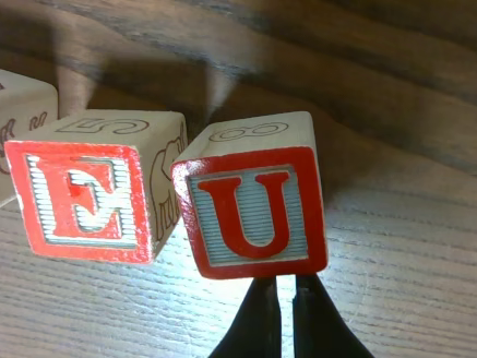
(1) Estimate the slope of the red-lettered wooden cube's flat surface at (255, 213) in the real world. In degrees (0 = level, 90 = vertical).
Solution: 2°
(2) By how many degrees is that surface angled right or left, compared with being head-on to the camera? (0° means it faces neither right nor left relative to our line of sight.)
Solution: left by 6°
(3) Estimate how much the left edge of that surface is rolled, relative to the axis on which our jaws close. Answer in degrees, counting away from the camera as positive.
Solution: 2
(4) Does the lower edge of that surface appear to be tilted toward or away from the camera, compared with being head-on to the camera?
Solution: away
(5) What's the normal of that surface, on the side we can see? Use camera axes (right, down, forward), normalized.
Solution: (-0.14, 0.37, -0.92)
